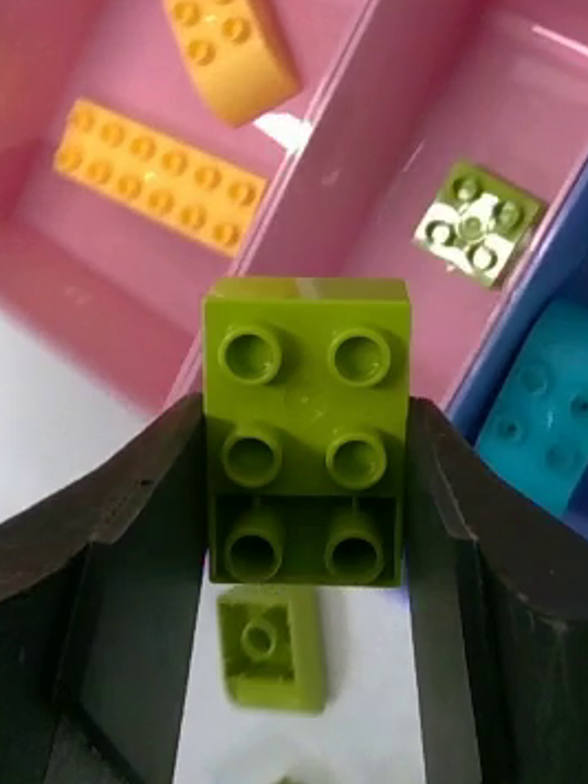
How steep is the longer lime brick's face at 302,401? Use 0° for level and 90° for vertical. 22°
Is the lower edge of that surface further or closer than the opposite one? Further
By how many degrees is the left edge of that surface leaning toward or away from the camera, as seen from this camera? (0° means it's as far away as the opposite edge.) 4° away
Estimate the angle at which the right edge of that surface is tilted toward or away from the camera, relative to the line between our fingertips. 1° toward
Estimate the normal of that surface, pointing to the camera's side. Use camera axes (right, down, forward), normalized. x=-0.08, y=0.22, z=-0.97
